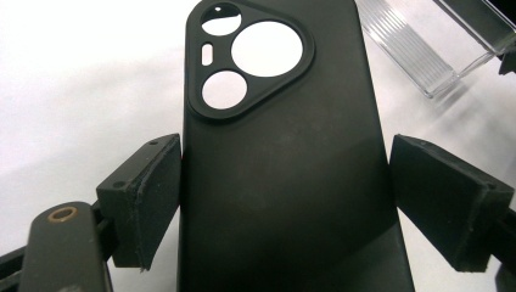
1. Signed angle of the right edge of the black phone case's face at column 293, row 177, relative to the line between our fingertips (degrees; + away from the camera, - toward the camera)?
-3
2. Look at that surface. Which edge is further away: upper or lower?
the upper edge
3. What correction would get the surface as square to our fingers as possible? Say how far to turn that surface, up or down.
turn it down by 34°
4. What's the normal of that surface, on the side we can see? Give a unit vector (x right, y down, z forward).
[-0.05, -0.28, -0.96]
